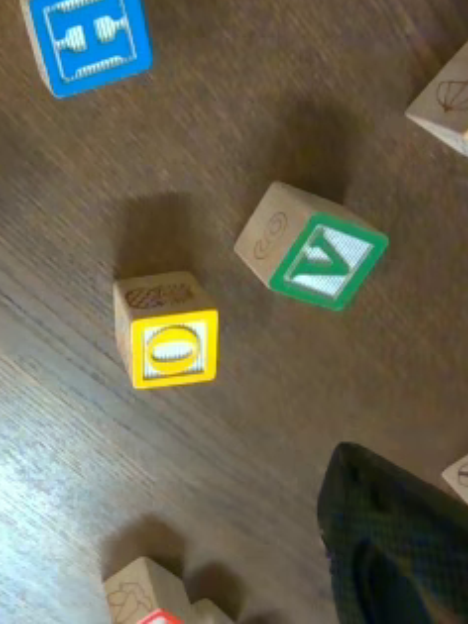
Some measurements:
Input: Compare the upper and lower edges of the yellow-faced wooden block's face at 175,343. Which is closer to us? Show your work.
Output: Normal (right, down, forward): x=0.35, y=0.50, z=-0.79
Result: The upper edge.
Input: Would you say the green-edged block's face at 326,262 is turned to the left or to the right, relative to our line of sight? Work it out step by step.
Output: Normal (right, down, forward): x=0.35, y=0.50, z=-0.80
Result: To the right.
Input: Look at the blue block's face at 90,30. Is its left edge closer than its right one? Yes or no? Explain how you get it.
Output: Normal (right, down, forward): x=0.34, y=0.48, z=-0.81
Result: Yes.
